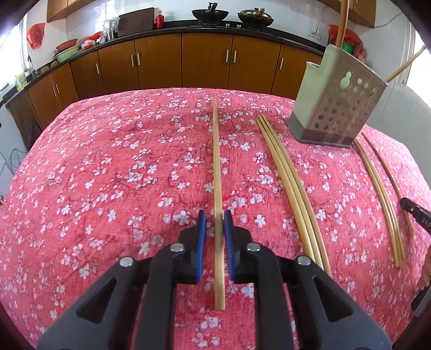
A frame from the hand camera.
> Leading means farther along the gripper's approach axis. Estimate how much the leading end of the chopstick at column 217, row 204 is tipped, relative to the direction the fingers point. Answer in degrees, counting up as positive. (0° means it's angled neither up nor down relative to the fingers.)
36
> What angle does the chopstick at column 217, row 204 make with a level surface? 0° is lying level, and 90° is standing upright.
0°.
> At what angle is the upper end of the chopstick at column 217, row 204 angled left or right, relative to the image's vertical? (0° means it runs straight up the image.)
1° left.
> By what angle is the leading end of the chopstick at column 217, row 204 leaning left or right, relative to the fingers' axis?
1° left.
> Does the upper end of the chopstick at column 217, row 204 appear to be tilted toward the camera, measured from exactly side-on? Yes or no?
No.
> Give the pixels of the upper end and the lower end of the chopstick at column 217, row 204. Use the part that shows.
column 214, row 98 and column 220, row 310
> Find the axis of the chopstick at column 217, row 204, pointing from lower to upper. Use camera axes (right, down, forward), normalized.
(-0.02, -0.78, 0.62)
